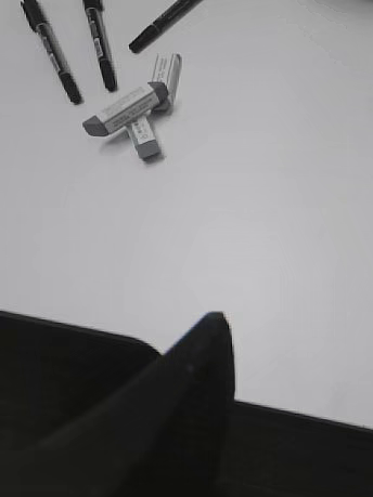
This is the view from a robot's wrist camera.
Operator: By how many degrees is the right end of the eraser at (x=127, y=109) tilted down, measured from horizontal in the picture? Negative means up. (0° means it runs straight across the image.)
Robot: -31
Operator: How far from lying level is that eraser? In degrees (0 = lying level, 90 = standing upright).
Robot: 1°
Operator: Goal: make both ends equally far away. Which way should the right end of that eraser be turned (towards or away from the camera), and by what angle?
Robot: Turn it 8° towards the camera
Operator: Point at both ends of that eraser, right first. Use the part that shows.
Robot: (x=166, y=86) and (x=87, y=133)
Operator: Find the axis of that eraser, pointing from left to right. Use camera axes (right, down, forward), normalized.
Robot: x=0.80, y=-0.60, z=0.07
